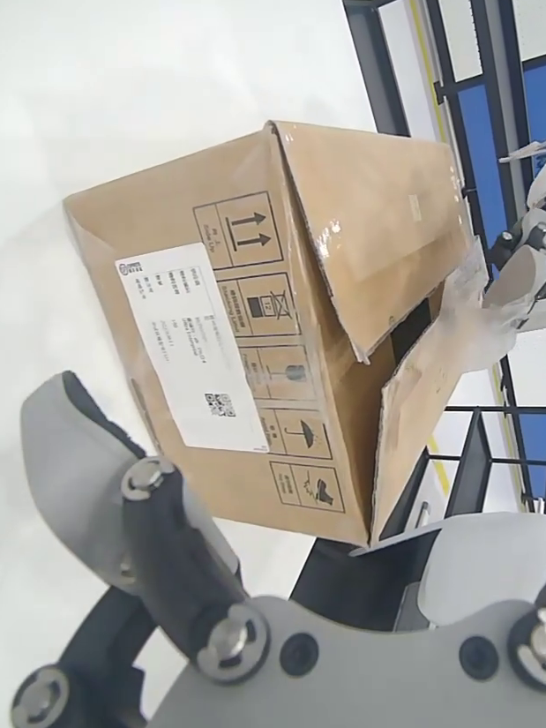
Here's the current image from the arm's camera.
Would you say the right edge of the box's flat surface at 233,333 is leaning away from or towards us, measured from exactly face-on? Towards
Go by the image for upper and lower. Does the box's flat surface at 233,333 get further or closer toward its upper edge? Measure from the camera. Closer
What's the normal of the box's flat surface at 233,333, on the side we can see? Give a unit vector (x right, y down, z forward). (-0.58, 0.38, -0.72)
